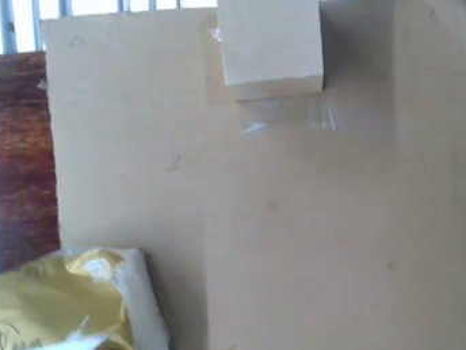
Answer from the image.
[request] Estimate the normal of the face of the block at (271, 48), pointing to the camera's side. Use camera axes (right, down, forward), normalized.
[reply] x=-0.10, y=-0.02, z=-0.99
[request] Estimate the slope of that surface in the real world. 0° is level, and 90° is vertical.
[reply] 0°.
